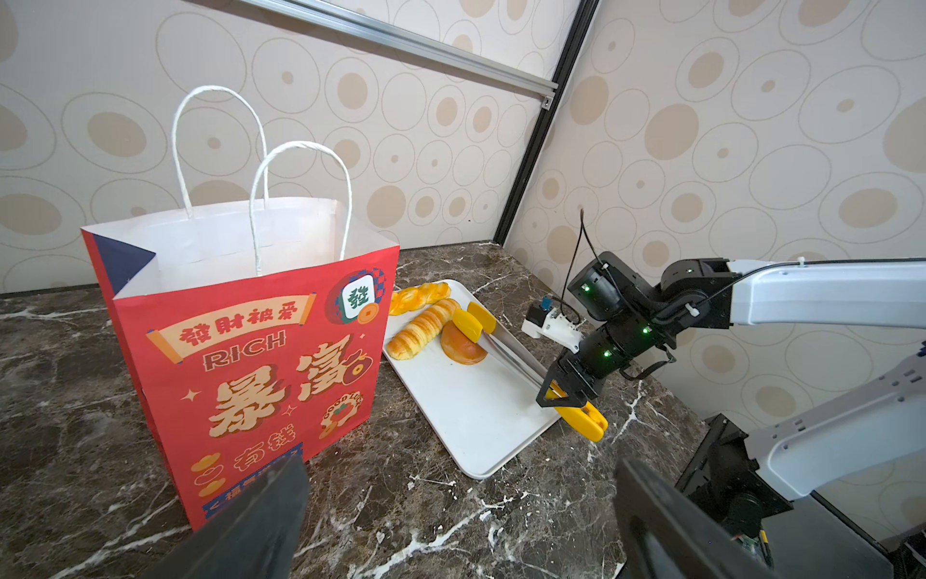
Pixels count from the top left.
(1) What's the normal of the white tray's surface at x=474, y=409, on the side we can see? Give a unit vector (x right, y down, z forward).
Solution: (0.28, -0.79, -0.55)
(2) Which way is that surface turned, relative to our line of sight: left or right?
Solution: Right
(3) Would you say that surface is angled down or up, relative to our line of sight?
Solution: Up
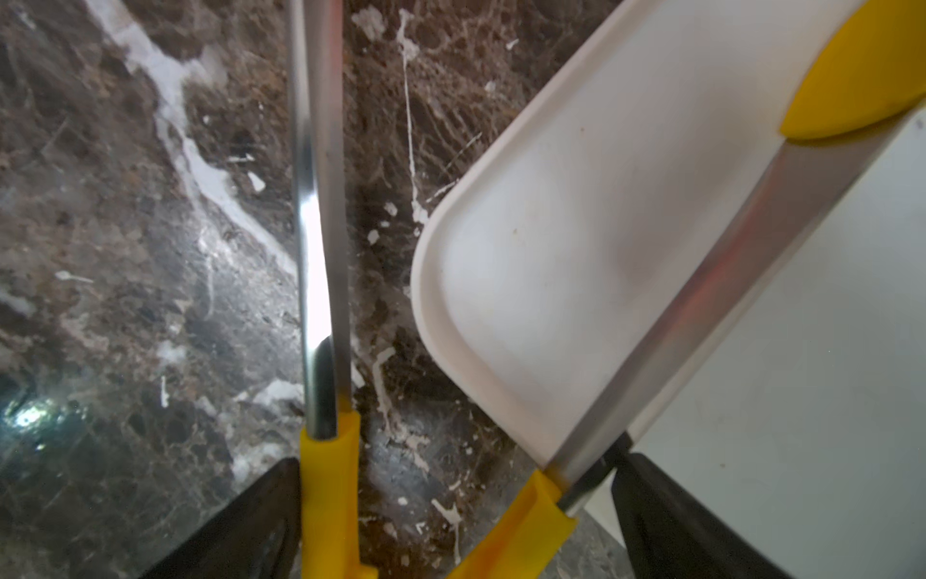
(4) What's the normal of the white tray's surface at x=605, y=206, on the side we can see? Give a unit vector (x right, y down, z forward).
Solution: (0.10, 0.16, -0.98)
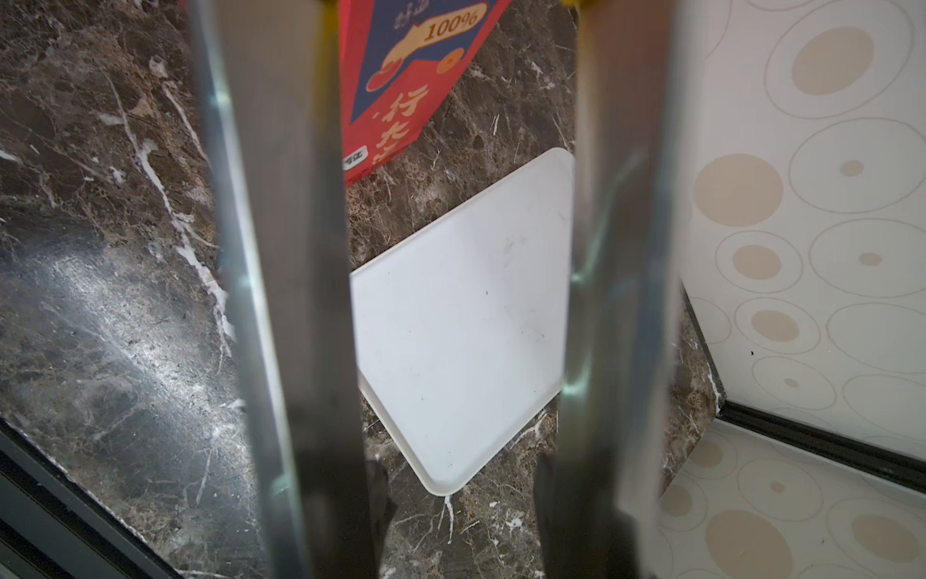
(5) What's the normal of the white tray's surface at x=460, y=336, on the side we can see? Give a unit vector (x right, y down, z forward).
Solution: (0.40, 0.04, -0.91)
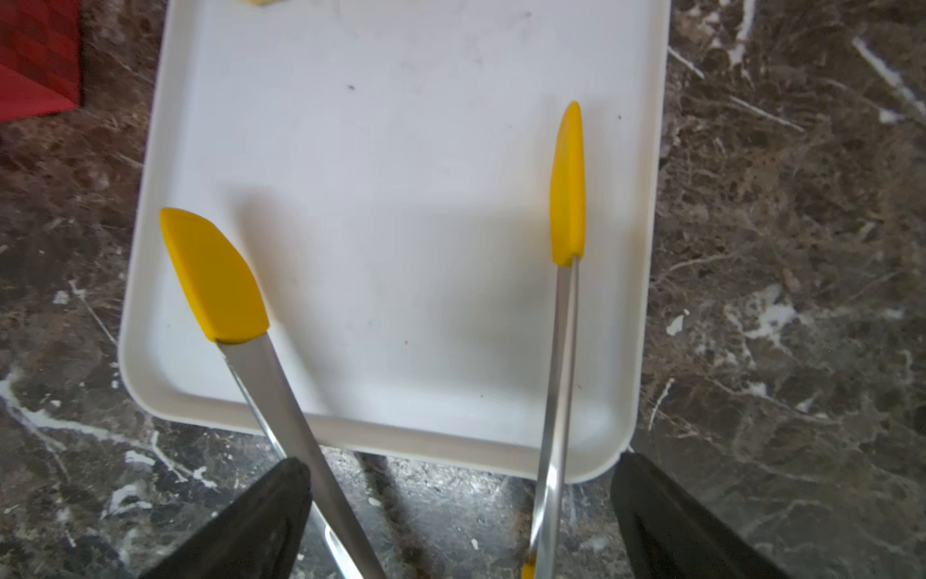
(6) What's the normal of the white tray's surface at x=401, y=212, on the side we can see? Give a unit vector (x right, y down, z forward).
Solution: (-0.07, -0.04, -1.00)
